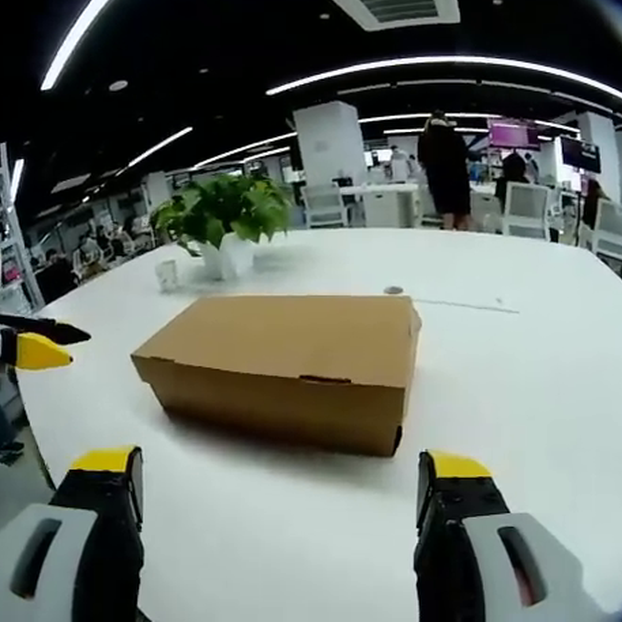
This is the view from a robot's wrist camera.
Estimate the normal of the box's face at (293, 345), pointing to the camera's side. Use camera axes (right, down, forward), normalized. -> (-0.14, -0.89, -0.44)
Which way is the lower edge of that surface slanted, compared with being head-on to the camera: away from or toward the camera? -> Toward.
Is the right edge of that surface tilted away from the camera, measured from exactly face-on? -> No.
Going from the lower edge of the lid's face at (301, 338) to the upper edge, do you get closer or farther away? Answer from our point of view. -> Farther away.
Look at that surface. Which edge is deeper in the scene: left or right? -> Left.
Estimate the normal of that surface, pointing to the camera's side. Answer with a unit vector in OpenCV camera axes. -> (-0.14, -0.89, -0.44)
